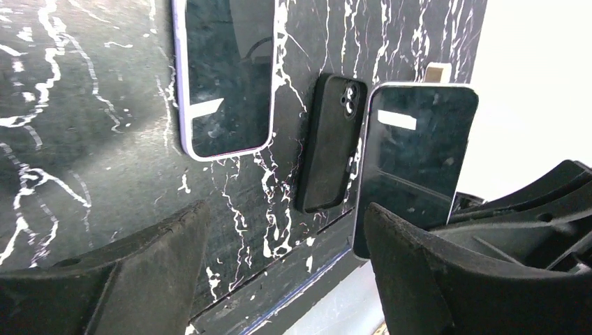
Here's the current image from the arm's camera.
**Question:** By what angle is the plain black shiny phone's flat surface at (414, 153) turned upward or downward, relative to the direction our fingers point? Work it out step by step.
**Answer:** Normal (right, down, forward): x=-0.15, y=0.41, z=-0.90
Fingers: x=-0.01, y=-0.76, z=0.65
Result: up by 25 degrees

